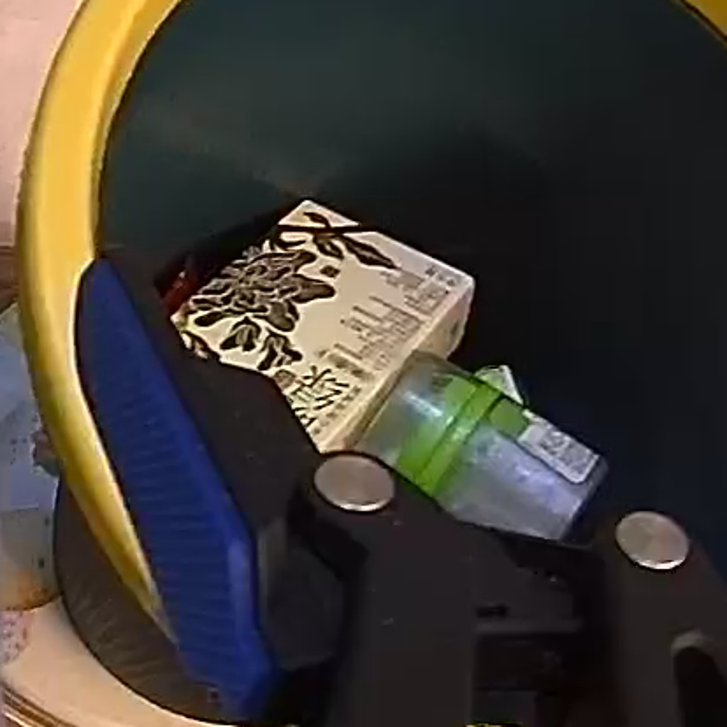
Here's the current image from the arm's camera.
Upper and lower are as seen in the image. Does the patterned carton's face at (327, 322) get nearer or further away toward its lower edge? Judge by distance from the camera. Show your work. Normal (right, down, forward): (0.13, -0.68, -0.72)
Result: nearer
